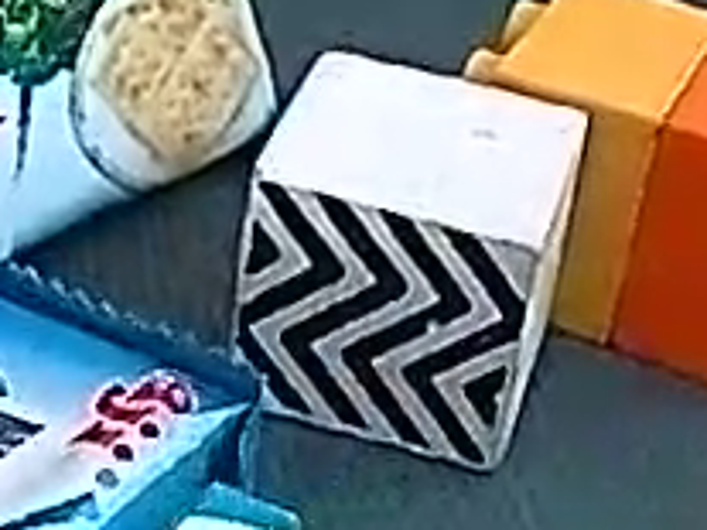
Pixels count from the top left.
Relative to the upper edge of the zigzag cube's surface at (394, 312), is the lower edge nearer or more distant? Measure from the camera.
More distant.
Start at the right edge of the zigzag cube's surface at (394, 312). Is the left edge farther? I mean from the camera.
Yes.
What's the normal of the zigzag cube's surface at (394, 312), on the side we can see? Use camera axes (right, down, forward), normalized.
(-0.25, 0.51, -0.82)
